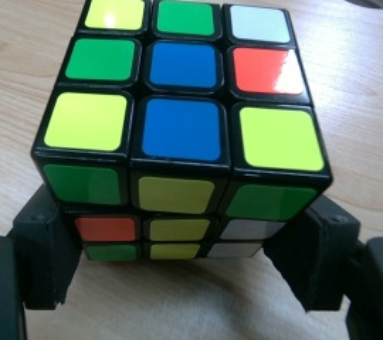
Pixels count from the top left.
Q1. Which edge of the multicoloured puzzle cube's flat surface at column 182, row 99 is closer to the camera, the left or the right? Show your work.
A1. Normal (right, down, forward): x=0.14, y=-0.49, z=-0.86
Result: Left

